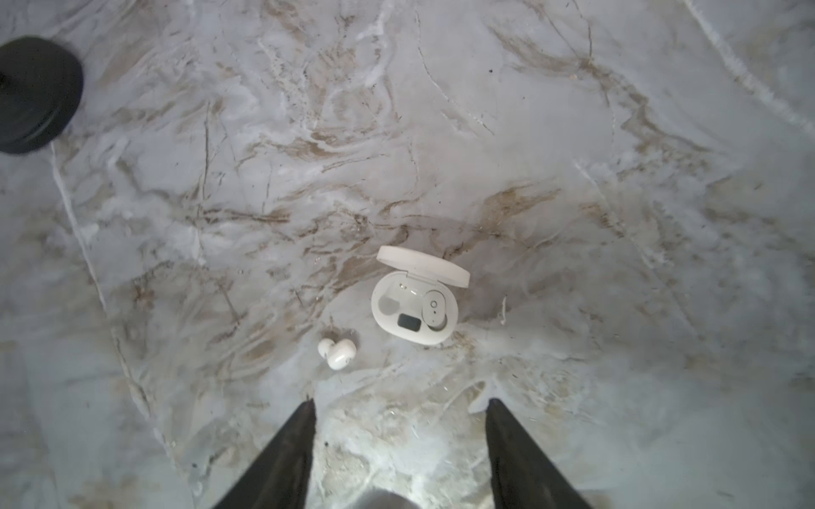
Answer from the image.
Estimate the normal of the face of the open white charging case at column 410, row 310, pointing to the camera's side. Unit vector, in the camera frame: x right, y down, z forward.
x=-0.16, y=-0.13, z=-0.98
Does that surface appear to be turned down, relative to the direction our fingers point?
No.
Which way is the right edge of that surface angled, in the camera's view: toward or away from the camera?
Toward the camera.
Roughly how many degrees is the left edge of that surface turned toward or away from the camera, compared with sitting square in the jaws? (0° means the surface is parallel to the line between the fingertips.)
11 degrees away from the camera.
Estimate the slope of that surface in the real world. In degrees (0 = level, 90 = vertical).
5 degrees.
